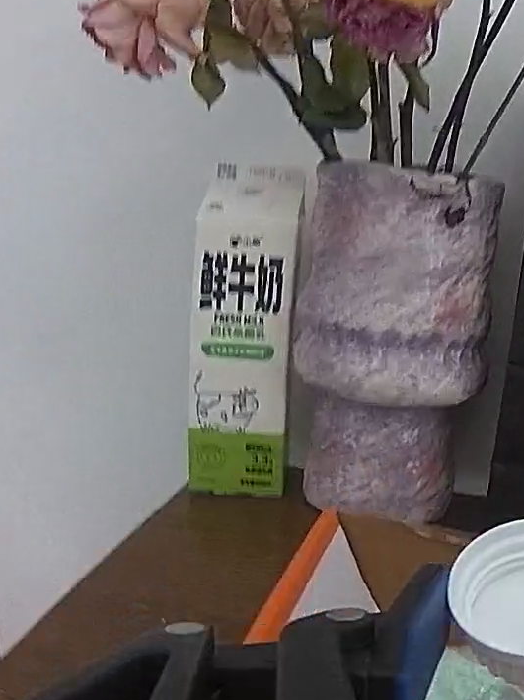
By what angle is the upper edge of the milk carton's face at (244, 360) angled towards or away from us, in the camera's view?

Towards by 13 degrees

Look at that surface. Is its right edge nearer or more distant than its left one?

Nearer

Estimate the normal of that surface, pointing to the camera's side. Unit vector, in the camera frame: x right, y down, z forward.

x=-0.13, y=0.21, z=-0.97

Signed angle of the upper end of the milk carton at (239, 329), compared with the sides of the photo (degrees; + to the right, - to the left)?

5

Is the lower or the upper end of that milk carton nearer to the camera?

Upper

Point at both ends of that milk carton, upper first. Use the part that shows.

(258, 166) and (231, 494)

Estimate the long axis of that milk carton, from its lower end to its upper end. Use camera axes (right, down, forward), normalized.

x=0.08, y=-0.97, z=-0.21

